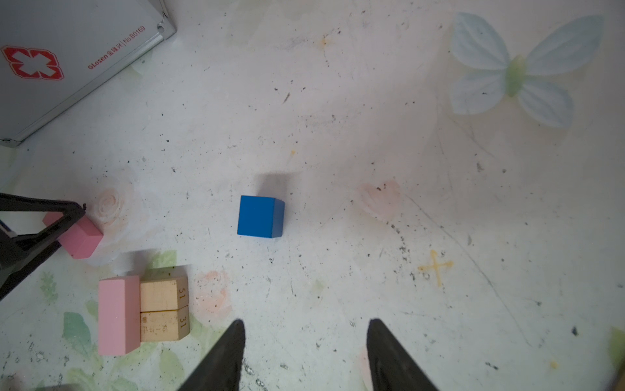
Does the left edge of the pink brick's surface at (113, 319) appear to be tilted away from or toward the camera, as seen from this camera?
away
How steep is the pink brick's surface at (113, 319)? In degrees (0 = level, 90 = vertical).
1 degree
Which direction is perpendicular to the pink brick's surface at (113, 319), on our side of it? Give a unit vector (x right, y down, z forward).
[-0.17, -0.13, -0.98]
